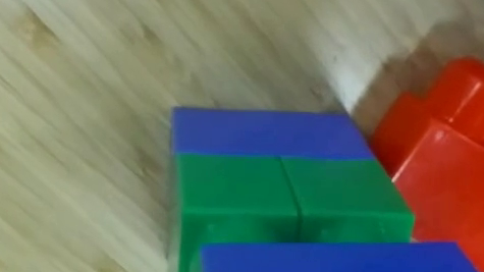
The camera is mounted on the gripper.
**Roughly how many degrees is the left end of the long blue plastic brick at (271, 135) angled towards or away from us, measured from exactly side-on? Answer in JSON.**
{"direction": "towards", "degrees": 4}

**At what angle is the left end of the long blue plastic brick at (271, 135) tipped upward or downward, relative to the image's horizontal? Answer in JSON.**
{"direction": "up", "degrees": 2}

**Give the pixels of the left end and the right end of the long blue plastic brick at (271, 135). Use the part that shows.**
(171, 131) and (374, 139)

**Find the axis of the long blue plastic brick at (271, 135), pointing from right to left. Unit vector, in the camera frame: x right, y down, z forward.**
[-1.00, -0.04, -0.03]

